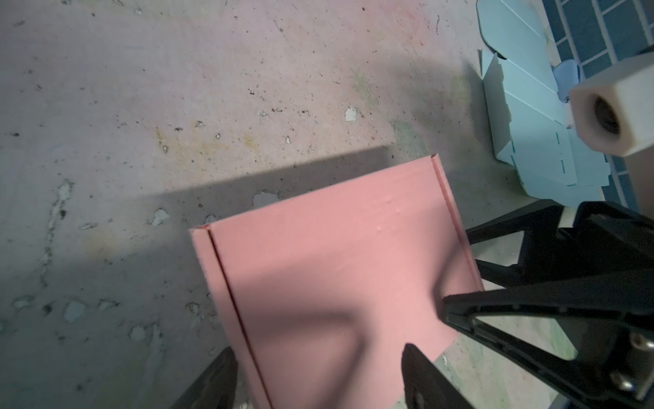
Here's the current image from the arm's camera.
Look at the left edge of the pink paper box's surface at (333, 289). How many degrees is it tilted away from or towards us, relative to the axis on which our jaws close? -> Towards us by 25 deg
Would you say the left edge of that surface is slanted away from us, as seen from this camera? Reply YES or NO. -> NO
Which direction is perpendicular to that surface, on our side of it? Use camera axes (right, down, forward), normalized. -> (0.47, -0.24, -0.85)
